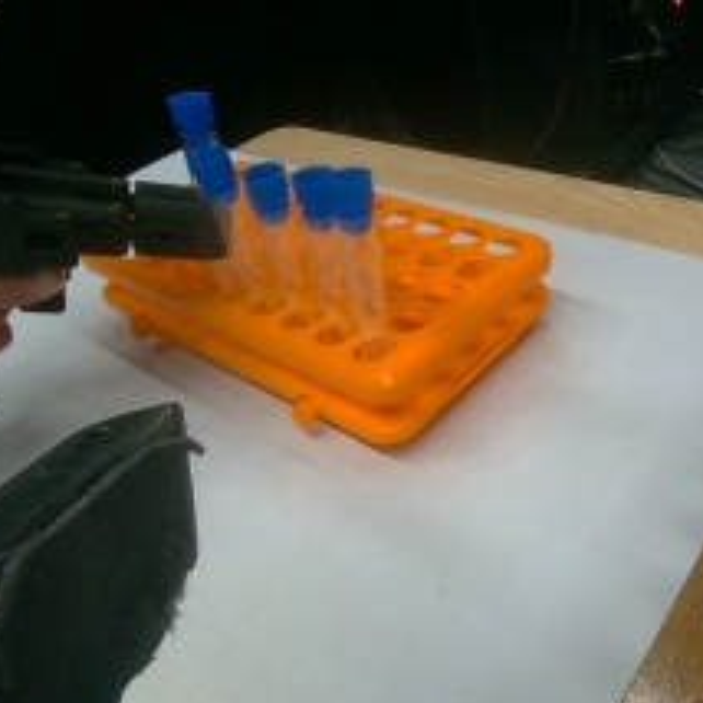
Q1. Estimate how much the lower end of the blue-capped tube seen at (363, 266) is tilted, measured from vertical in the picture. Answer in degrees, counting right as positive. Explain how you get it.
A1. Ends: lower (379, 359); upper (346, 168)
Result: 10

